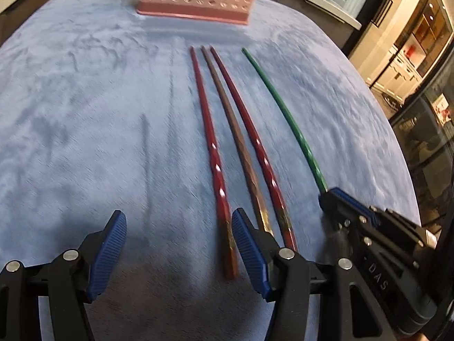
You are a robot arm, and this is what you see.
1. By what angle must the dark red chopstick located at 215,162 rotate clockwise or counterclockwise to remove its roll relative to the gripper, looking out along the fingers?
turn it 6° clockwise
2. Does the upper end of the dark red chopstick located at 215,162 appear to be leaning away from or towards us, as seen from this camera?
away from us
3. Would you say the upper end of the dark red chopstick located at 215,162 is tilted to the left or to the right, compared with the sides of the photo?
to the left
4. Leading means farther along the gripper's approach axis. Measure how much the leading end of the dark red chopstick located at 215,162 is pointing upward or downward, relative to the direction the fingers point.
46° upward
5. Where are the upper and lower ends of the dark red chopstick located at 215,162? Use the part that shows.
191,46 and 231,279
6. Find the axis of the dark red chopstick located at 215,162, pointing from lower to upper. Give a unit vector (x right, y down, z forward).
x=-0.17, y=-0.91, z=0.38
